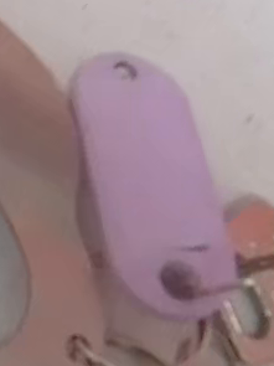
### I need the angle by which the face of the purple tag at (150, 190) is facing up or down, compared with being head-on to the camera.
26 degrees up

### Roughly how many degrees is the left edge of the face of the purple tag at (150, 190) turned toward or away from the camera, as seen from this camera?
28 degrees toward the camera

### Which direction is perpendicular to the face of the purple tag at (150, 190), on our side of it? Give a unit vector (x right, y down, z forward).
x=0.42, y=-0.40, z=-0.81

